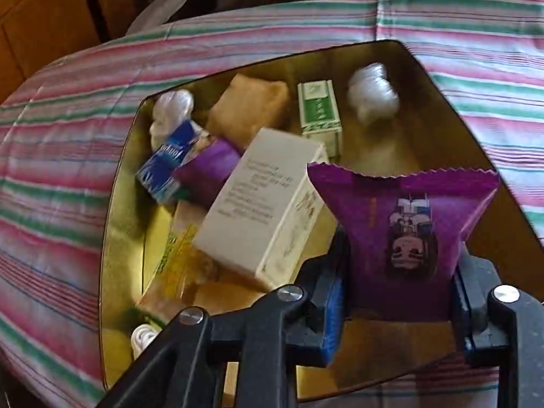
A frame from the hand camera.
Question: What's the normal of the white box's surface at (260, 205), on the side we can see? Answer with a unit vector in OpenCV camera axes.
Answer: [-0.27, -0.47, -0.84]

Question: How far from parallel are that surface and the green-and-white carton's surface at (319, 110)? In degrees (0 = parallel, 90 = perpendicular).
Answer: 7°

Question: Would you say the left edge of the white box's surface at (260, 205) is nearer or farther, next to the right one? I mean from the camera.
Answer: Farther

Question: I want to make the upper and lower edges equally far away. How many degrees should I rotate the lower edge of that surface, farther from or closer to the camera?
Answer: Turn it farther from the camera by 29°

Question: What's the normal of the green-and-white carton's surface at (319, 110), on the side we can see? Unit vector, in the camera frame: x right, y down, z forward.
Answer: [-0.21, -0.56, -0.80]

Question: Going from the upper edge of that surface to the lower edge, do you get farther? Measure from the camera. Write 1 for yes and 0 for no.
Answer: 0

